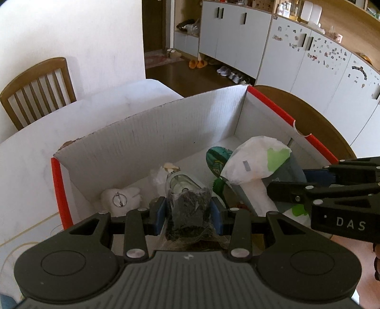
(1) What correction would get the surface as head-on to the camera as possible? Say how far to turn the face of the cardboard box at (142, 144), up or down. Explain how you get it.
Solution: Normal (right, down, forward): x=0.57, y=0.62, z=-0.54
Result: turn it 40° up
